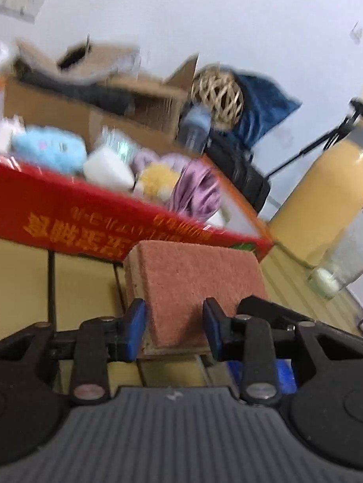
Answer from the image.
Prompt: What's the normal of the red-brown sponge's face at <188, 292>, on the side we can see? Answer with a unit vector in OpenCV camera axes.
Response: x=0.50, y=-0.48, z=-0.72

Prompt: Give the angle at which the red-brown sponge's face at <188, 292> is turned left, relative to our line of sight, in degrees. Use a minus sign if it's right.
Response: -34

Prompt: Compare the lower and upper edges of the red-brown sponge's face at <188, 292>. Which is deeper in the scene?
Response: upper

